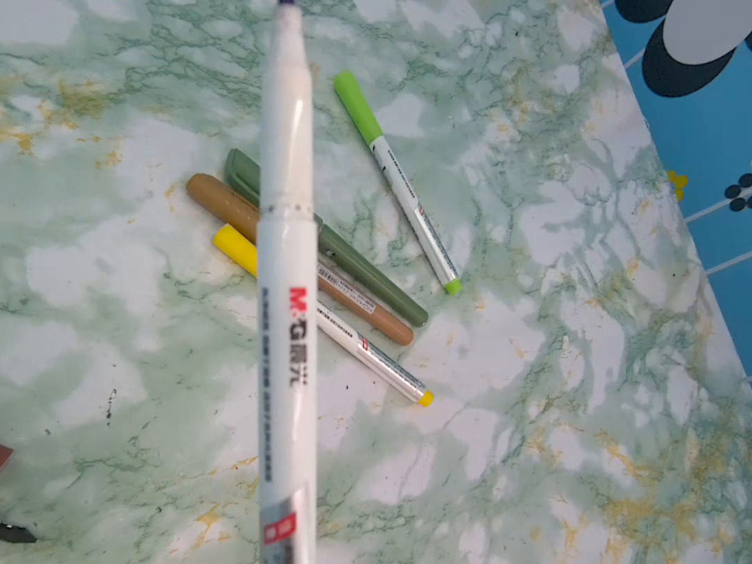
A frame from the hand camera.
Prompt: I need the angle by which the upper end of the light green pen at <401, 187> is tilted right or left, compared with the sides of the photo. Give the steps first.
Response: Ends: upper <339, 72>; lower <457, 292>
Result: 28° left

